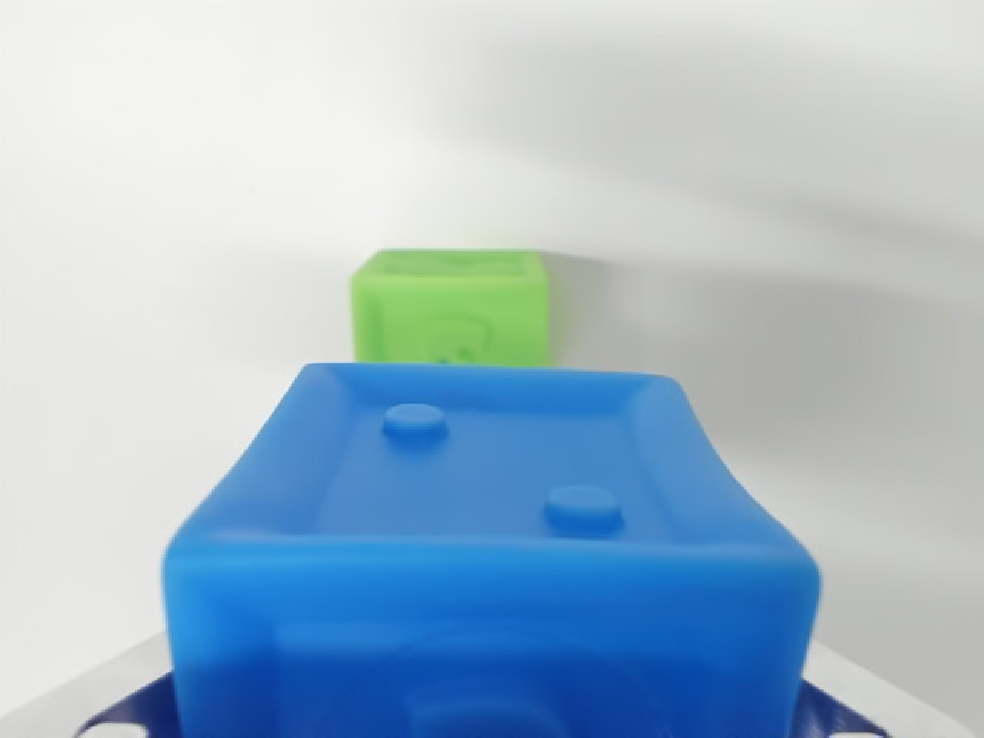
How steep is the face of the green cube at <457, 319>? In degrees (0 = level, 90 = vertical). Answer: 2°
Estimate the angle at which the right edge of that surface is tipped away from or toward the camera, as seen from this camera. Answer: toward by 3°
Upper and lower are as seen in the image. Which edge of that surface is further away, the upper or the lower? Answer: lower
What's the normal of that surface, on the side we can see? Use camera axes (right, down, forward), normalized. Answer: [0.00, 0.24, -0.97]
